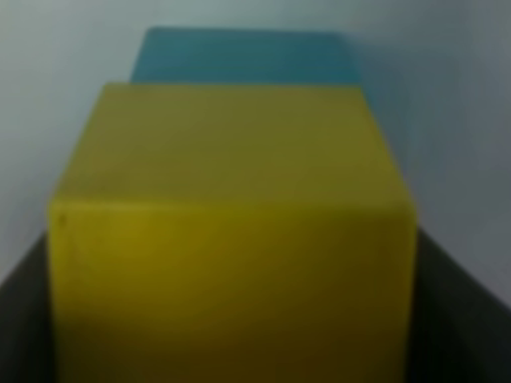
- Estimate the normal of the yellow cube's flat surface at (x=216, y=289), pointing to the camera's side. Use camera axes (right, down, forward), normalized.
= x=0.04, y=0.39, z=-0.92
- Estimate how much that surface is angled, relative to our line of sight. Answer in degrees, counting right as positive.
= 0
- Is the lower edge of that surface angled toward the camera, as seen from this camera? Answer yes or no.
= No.
